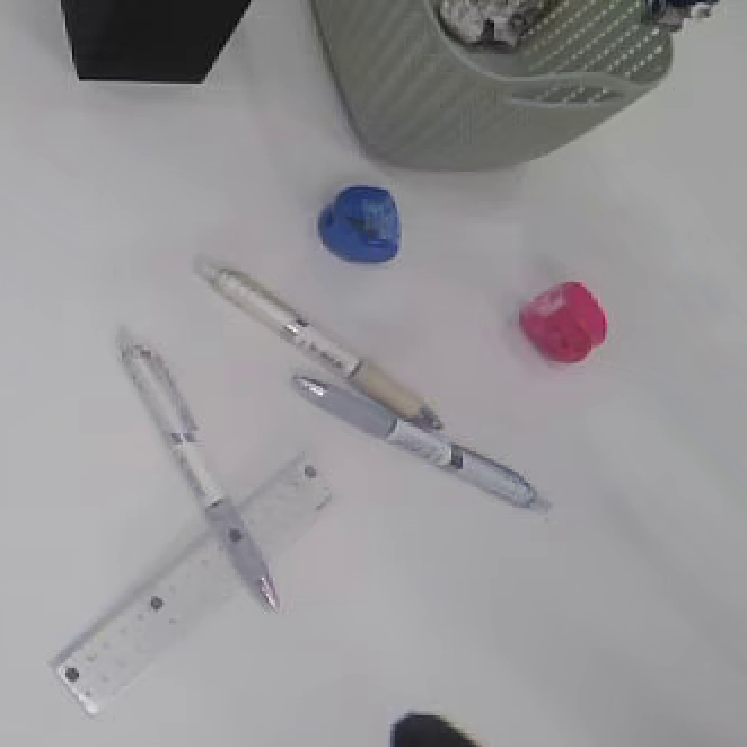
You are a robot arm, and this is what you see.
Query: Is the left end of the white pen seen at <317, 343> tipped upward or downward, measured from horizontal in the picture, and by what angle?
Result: 35° up
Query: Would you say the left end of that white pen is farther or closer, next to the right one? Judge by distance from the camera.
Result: closer
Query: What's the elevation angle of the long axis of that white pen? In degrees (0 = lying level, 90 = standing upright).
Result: 1°
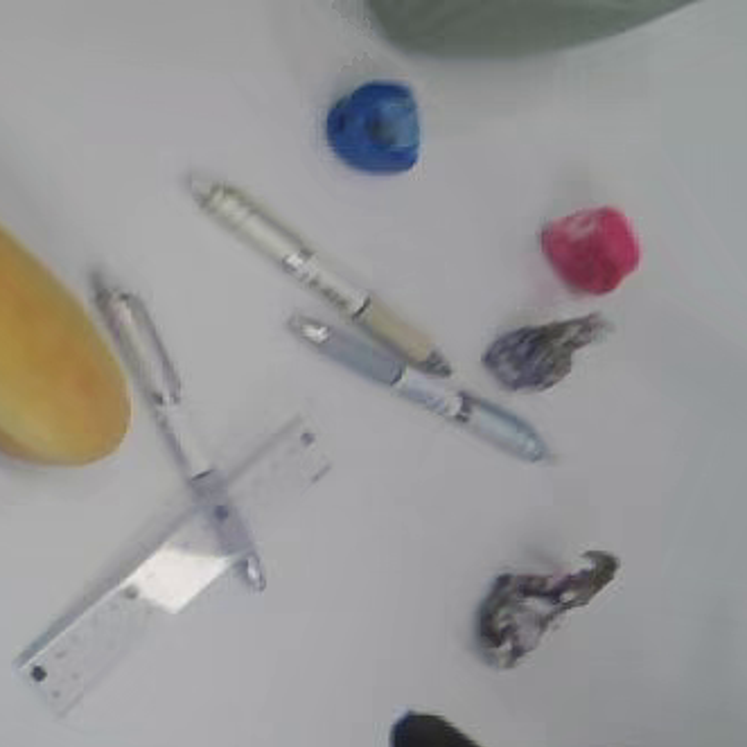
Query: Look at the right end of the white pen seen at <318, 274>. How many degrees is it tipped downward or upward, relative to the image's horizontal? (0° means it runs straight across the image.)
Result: 37° down
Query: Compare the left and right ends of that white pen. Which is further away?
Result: right
